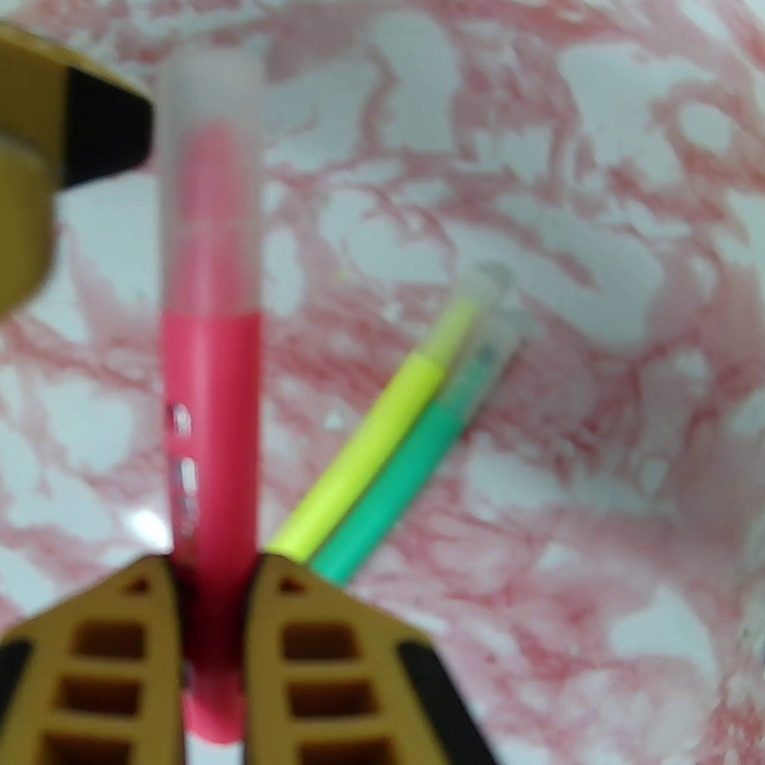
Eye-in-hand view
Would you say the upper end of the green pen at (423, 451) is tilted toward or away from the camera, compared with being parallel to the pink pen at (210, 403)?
away from the camera
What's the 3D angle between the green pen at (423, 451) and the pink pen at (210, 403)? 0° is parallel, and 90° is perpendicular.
35 degrees
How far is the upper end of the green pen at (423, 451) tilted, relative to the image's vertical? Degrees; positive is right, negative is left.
35
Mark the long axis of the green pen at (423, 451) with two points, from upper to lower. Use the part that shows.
(509, 314) and (324, 580)
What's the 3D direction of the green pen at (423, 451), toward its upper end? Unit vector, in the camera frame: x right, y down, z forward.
x=0.56, y=-0.83, z=0.04
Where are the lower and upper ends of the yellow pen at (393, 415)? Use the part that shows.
(279, 559) and (492, 261)
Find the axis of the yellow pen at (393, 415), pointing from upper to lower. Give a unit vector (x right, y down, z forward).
x=-0.58, y=0.81, z=-0.05
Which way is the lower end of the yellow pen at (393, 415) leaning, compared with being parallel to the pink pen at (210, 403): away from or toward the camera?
toward the camera
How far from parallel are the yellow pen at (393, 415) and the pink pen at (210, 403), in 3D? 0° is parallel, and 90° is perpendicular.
36 degrees
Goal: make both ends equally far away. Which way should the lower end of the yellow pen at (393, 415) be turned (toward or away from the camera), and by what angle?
turn it away from the camera by 1 degree
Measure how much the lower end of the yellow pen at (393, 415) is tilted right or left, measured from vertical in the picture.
left by 36 degrees
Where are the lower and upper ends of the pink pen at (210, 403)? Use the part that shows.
(216, 743) and (208, 50)
